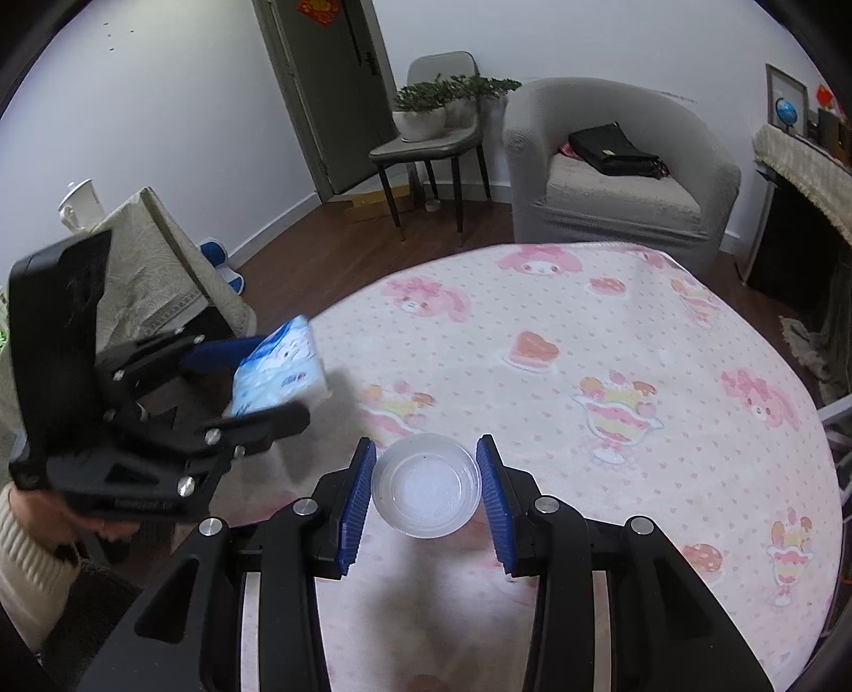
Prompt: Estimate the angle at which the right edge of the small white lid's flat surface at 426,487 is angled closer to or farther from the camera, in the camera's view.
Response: closer by 3°

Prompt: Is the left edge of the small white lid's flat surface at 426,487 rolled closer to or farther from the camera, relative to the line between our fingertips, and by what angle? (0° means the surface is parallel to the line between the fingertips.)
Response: farther by 3°

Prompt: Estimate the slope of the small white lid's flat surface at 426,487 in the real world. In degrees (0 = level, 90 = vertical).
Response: 10°

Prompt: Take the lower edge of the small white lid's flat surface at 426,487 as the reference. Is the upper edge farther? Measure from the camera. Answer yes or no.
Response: yes

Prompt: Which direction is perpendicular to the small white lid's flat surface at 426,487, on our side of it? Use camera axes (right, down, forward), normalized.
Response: (-0.05, -0.59, -0.81)

